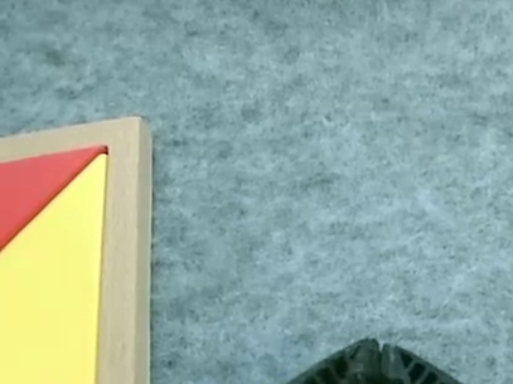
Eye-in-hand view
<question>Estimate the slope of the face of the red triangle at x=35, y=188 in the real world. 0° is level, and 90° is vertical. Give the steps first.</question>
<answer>Normal (right, down, forward): (-0.28, -0.46, -0.84)
Up: (-0.30, -0.45, -0.84)
Result: 1°</answer>
